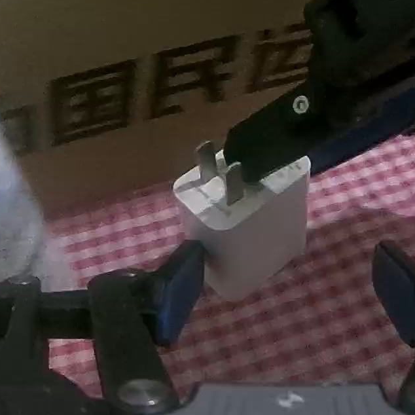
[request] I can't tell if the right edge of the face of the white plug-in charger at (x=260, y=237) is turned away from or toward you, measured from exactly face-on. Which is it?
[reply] Away.
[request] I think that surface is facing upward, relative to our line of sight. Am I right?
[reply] No.
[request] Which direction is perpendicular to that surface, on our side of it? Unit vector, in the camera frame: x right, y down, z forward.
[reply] [0.62, 0.60, -0.51]
